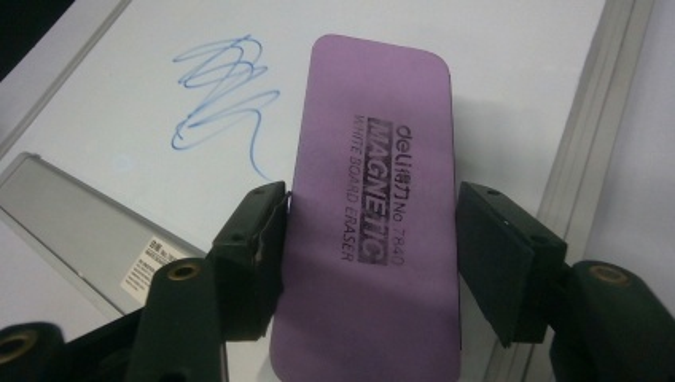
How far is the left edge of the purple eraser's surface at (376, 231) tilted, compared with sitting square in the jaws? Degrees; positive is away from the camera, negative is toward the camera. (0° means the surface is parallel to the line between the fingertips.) -2
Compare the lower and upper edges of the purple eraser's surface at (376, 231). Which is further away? Upper
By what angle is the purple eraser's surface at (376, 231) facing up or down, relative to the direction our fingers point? 36 degrees up
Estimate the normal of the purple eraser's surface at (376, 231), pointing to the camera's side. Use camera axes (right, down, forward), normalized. (0.04, -0.31, -0.95)
